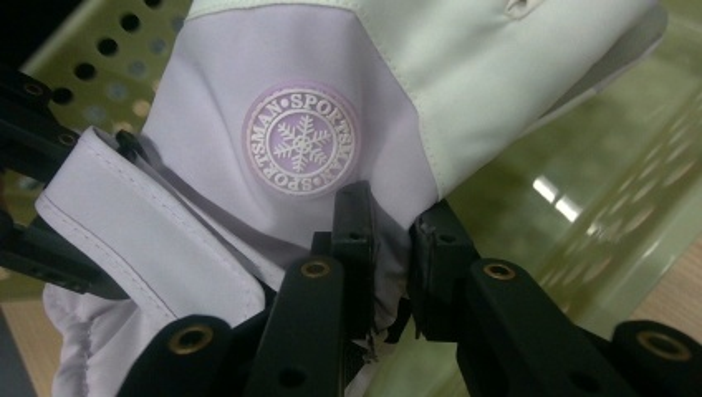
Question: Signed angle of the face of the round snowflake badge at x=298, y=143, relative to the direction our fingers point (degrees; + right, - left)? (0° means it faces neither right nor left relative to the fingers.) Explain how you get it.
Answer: Normal (right, down, forward): [0.00, 0.18, -0.98]
Fingers: [-0.01, -0.31, 0.95]
Result: 0

